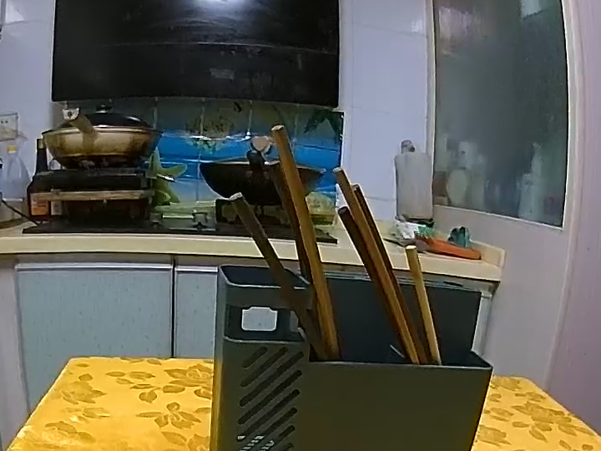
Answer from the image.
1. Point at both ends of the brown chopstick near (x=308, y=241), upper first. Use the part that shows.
(x=275, y=125) and (x=335, y=359)
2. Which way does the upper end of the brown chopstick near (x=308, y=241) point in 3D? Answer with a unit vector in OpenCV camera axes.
[-0.22, -0.89, -0.40]
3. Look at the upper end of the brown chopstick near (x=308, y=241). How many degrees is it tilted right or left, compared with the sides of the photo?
14° left.
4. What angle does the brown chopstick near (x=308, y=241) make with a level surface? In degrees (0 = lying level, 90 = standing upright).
64°.
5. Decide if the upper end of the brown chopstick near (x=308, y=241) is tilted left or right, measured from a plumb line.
Left.
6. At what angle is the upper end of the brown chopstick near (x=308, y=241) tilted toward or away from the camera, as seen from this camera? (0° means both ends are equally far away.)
27° toward the camera.
